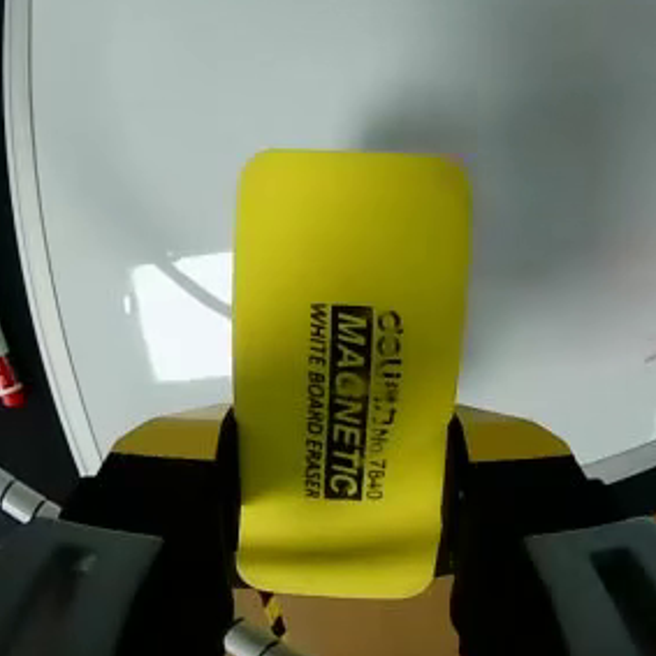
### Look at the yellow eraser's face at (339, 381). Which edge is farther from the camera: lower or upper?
lower

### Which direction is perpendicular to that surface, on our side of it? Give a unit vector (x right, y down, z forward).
[-0.04, 0.20, -0.98]

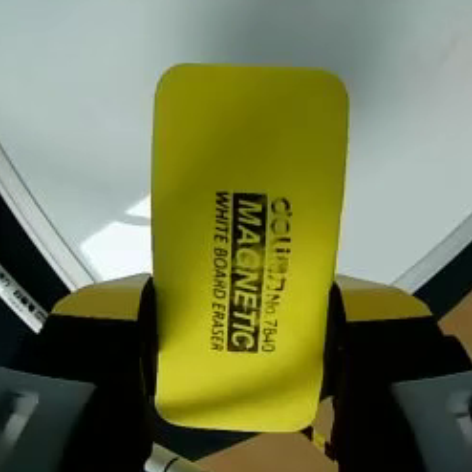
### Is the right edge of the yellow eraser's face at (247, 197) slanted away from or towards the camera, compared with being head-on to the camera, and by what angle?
away by 2°

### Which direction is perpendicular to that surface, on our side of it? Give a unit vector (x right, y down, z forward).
[0.01, 0.10, -0.99]

